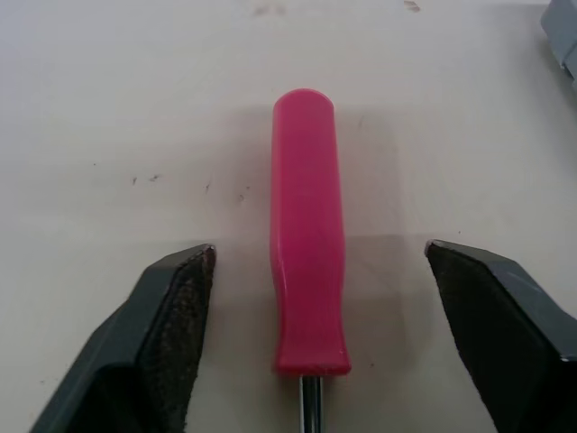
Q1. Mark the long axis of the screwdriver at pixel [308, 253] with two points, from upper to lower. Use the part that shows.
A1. [301, 89] and [316, 432]

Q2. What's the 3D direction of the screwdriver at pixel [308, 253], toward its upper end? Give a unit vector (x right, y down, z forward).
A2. (-0.02, -0.91, 0.41)

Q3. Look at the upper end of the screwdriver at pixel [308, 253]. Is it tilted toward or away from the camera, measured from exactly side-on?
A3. away

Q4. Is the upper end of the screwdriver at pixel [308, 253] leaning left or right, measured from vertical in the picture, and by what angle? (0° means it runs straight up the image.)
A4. 2° left

